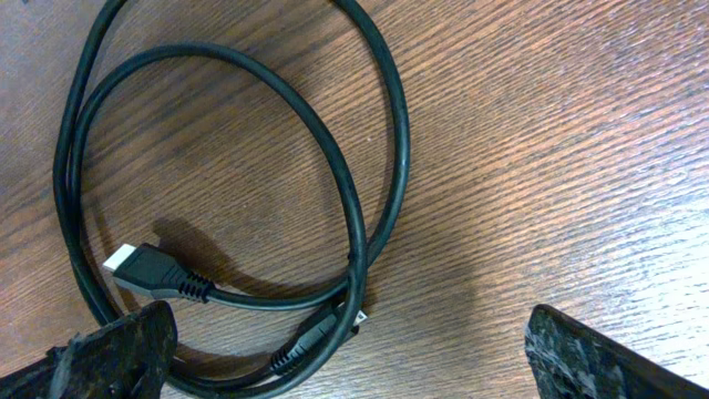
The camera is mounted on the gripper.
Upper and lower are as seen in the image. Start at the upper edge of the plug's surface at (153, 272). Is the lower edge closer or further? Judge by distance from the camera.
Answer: Closer.
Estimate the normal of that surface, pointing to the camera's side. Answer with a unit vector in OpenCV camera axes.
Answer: [-0.04, -0.59, -0.80]
